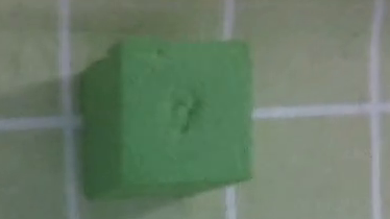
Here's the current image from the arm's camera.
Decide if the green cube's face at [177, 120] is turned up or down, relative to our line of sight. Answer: Up
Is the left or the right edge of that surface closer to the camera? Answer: The left edge
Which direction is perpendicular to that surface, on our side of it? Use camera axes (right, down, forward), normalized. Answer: (0.40, -0.21, -0.89)
